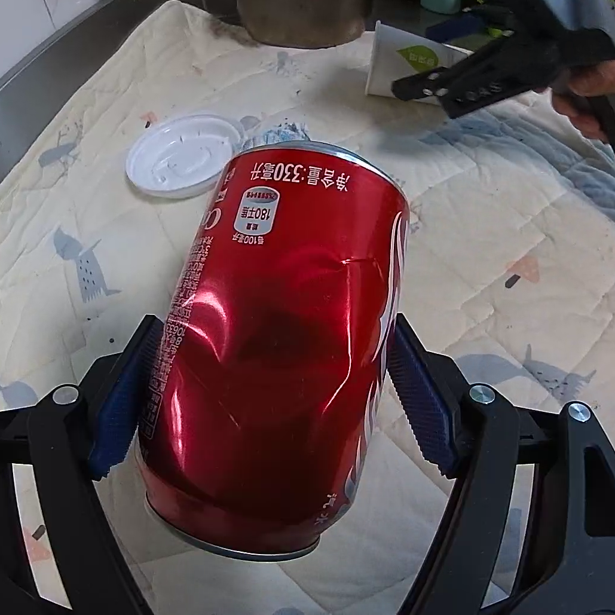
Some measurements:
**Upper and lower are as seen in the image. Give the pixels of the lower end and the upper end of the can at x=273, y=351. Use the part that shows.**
x=224, y=554 and x=316, y=142

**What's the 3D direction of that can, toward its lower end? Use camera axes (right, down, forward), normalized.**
(-0.18, 0.95, -0.24)

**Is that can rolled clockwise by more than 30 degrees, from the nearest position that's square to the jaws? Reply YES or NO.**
NO

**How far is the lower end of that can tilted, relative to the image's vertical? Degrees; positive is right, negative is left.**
-13

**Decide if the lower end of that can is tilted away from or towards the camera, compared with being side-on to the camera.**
towards

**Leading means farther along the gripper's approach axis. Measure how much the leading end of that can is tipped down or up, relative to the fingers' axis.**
up by 49 degrees

